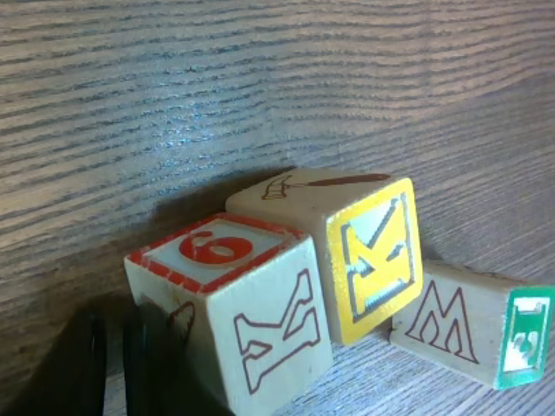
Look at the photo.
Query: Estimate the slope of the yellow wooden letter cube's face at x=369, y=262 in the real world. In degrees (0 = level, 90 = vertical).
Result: 2°.
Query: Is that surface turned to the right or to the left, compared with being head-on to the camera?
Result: Right.
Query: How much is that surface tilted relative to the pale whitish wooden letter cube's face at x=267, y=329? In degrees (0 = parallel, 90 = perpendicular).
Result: 1°.
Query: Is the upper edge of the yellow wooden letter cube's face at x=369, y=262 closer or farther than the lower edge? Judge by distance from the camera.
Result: Closer.
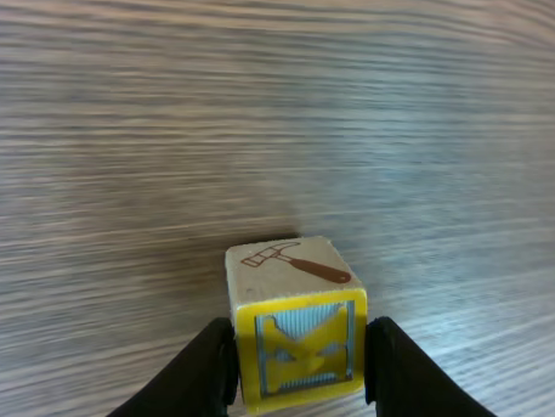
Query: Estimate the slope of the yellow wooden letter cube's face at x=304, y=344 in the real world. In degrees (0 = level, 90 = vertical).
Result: 10°.
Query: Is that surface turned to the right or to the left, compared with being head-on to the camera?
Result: Right.
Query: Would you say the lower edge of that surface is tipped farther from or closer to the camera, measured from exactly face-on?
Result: Farther.
